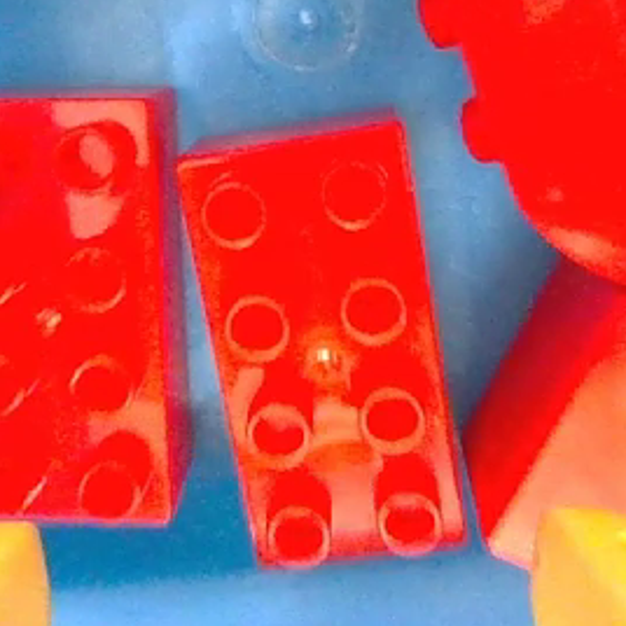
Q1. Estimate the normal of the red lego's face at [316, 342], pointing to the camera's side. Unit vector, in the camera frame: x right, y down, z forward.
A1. x=-0.06, y=0.26, z=-0.96

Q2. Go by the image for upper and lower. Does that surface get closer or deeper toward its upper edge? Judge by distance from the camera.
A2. Closer

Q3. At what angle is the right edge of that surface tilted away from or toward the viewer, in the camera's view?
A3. Toward the viewer by 3°

